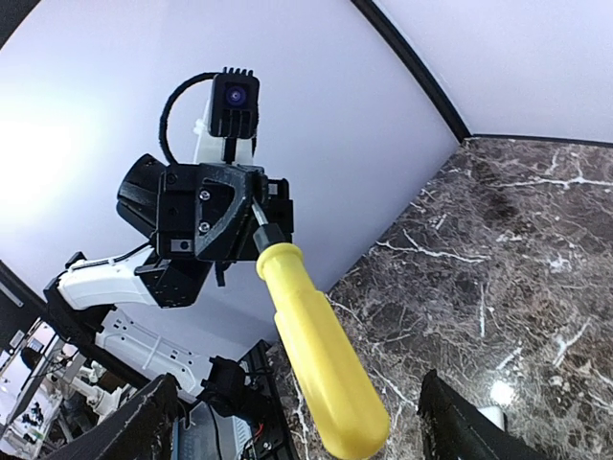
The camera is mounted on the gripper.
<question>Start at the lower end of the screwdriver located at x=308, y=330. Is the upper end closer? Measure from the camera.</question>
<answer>No.</answer>
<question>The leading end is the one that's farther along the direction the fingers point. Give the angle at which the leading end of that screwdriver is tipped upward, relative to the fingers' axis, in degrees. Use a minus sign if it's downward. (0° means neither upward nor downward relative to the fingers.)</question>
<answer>12</answer>
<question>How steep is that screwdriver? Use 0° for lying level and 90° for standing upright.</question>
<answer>19 deg.</answer>
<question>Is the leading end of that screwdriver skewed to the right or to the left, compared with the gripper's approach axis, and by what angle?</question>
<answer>Left by 19 deg.</answer>
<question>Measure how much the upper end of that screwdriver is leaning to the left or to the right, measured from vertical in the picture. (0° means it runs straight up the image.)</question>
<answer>Left by 24 deg.</answer>
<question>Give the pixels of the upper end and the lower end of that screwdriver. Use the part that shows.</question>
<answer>x=253, y=200 and x=367, y=457</answer>
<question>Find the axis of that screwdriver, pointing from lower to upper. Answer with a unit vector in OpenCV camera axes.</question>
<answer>x=-0.33, y=-0.57, z=0.75</answer>
